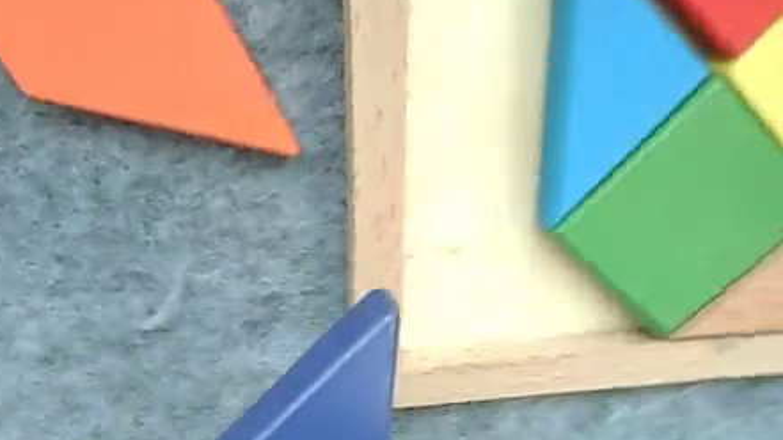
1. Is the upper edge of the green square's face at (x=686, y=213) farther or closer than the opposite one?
Closer
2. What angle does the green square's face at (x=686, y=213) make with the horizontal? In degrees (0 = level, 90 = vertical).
1°
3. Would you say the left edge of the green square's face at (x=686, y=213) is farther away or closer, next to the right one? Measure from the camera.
Closer
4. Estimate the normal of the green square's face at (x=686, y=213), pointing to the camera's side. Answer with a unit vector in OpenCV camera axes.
[0.18, 0.32, -0.93]
